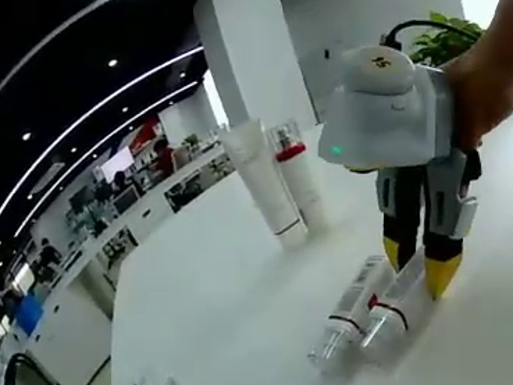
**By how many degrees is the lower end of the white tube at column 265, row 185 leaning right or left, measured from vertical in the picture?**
Right by 28 degrees

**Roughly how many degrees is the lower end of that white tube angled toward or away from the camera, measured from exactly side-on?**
Away by 11 degrees

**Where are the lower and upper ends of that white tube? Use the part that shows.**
column 299, row 244 and column 234, row 125

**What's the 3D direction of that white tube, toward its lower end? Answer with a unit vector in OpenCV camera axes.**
[0.51, 0.84, 0.19]

